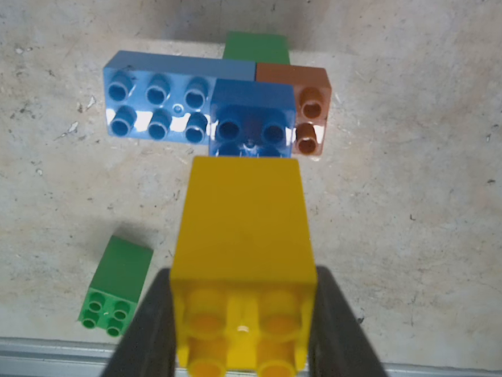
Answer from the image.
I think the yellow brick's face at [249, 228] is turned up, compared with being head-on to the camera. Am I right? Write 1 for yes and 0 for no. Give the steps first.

Normal (right, down, forward): [0.03, -0.75, -0.67]
Result: 1

